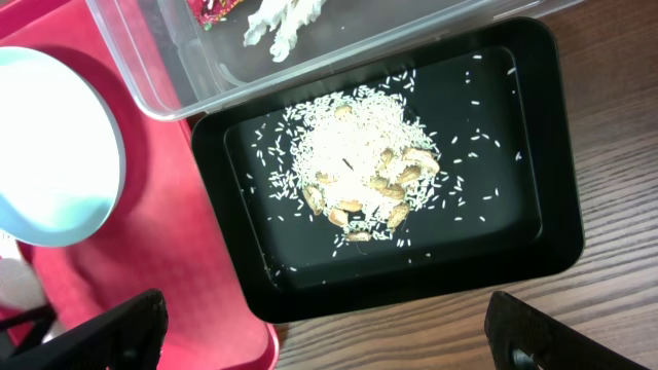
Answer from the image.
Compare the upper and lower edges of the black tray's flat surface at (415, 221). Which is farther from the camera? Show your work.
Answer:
Normal (right, down, forward): [-0.13, 0.22, -0.97]
Result: lower
